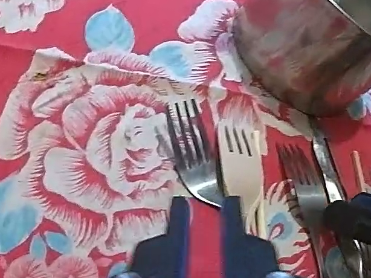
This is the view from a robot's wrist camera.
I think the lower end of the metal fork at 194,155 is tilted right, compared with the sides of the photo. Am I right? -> Yes
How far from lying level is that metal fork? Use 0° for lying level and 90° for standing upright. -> 1°
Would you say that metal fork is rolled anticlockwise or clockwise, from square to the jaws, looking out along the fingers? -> Anticlockwise
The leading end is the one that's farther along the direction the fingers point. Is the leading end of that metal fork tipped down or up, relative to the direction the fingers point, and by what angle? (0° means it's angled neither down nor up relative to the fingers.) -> Up by 46°
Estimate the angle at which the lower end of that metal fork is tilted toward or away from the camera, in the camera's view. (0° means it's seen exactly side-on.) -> Toward the camera by 23°
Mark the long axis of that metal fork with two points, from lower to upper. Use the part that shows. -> 211,210 and 178,100
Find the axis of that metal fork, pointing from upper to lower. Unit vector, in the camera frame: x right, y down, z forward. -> (0.26, 0.87, -0.42)
